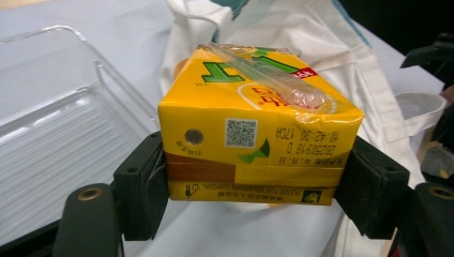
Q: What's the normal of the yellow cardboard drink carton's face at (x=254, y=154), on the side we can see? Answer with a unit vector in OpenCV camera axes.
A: [-0.05, 0.45, -0.89]
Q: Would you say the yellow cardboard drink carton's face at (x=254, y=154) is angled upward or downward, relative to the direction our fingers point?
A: Down
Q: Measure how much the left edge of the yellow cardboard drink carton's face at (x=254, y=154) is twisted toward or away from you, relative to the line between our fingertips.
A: Away by 3°
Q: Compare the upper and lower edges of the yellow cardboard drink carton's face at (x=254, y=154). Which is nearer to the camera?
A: Upper
